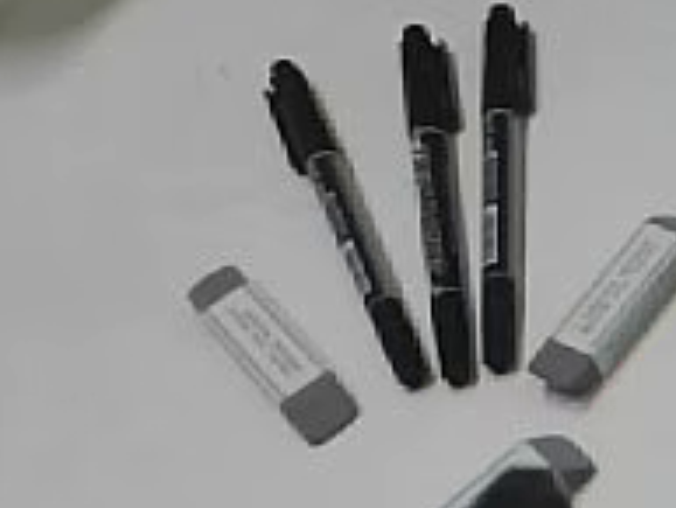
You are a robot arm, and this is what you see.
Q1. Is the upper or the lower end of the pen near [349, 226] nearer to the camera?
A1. The lower end.

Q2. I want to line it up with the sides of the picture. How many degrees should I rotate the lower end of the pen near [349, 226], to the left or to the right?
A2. Turn it to the left by 25°.

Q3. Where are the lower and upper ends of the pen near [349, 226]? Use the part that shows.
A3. [422, 385] and [274, 62]

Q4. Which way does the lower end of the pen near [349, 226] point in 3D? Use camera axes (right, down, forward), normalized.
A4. [0.27, 0.64, -0.72]

